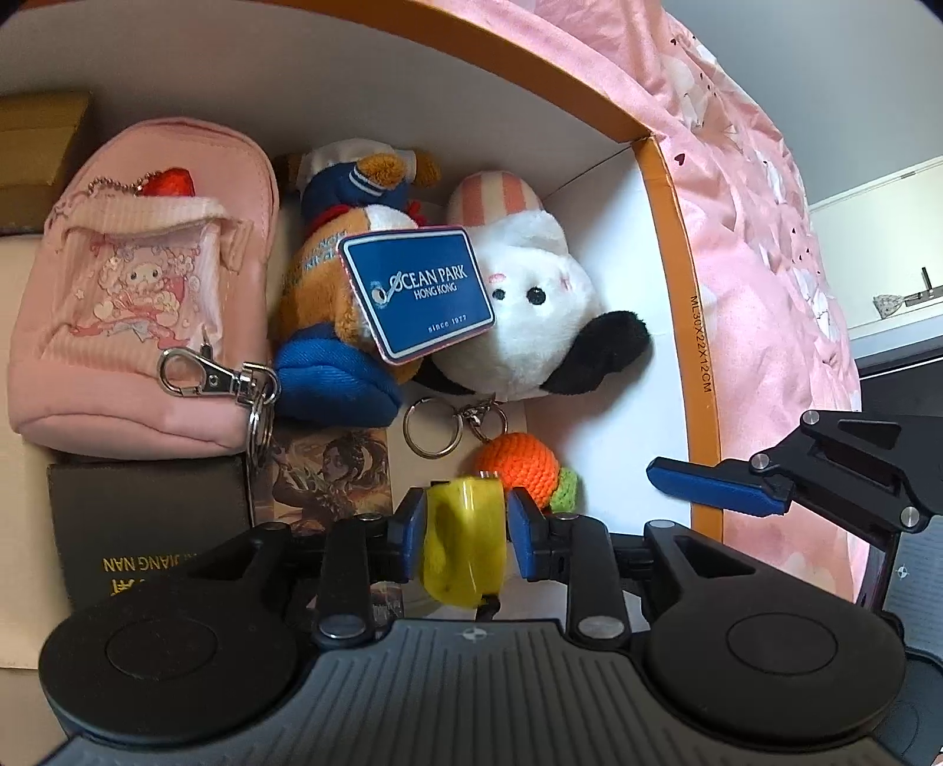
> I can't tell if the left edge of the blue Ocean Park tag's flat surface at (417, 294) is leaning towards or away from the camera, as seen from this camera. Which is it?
Towards the camera
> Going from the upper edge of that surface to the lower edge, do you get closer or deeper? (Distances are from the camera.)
Closer
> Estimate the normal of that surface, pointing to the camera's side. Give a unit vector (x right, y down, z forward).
x=0.77, y=-0.20, z=-0.60
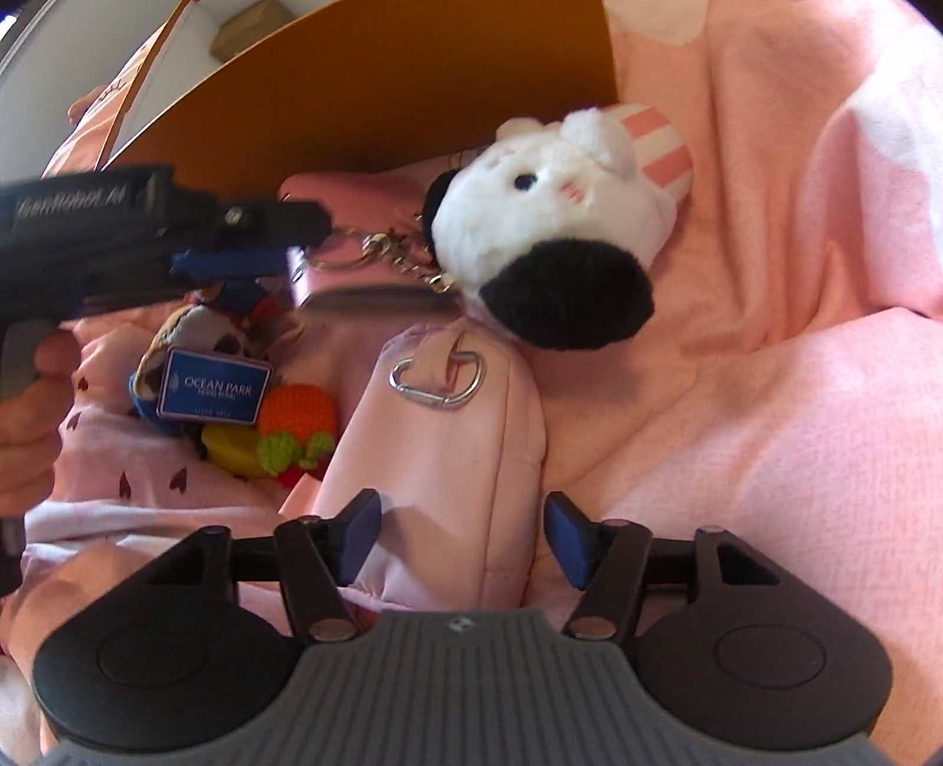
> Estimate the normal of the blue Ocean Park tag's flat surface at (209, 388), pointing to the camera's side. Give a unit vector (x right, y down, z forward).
x=0.62, y=0.15, z=-0.77
